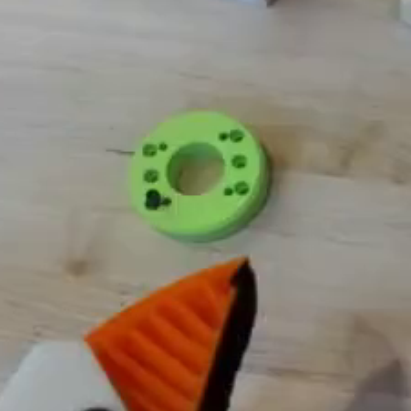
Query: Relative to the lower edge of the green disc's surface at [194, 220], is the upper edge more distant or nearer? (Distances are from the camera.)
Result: more distant
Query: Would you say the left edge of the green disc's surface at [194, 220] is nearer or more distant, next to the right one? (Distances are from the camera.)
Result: more distant
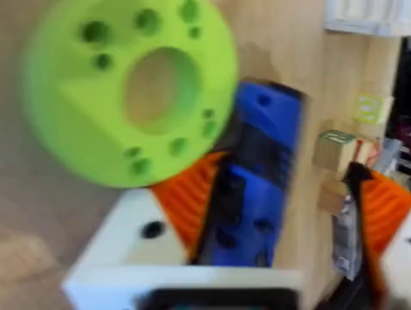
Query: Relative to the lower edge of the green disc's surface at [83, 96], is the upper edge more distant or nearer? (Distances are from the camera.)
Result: nearer
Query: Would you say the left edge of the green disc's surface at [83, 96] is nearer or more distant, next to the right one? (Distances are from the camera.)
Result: nearer
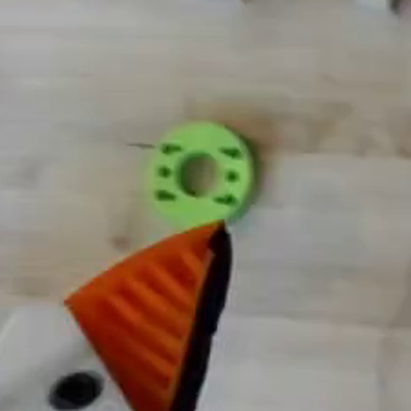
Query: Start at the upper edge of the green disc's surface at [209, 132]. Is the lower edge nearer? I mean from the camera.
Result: yes
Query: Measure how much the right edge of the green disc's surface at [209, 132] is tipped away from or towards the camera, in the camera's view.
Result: 21° towards the camera
